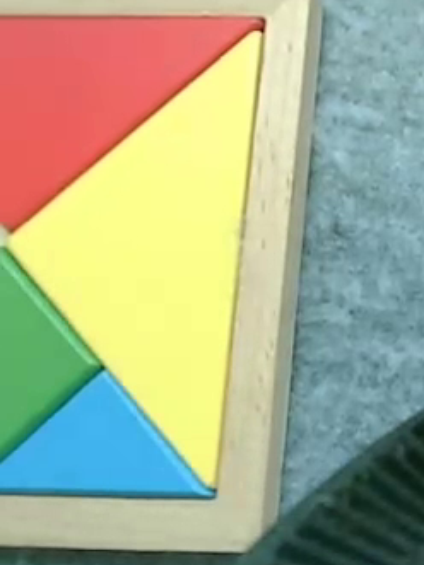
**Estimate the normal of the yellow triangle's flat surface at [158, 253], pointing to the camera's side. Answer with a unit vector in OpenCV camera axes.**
(-0.42, -0.16, -0.89)

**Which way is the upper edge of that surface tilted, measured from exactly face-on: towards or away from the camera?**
Away.

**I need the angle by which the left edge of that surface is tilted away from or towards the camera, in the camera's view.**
Away by 28 deg.

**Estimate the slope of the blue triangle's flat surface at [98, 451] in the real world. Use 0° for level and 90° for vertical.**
1 deg.

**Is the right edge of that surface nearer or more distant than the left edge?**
Nearer.

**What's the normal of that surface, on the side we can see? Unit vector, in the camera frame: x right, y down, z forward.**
(-0.43, -0.15, -0.89)

